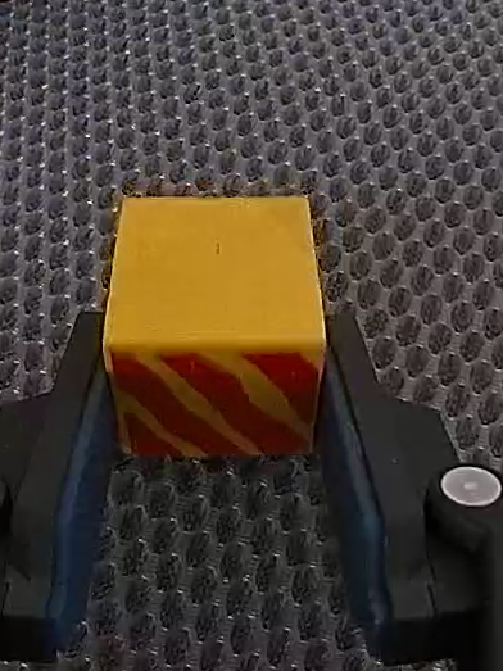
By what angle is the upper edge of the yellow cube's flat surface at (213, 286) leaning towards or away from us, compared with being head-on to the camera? 35 deg away
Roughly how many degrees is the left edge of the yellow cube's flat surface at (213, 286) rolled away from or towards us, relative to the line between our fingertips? 0 deg
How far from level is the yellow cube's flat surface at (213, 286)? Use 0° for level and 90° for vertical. 8 deg
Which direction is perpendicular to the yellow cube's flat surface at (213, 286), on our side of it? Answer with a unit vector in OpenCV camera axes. (0.03, -0.52, -0.85)
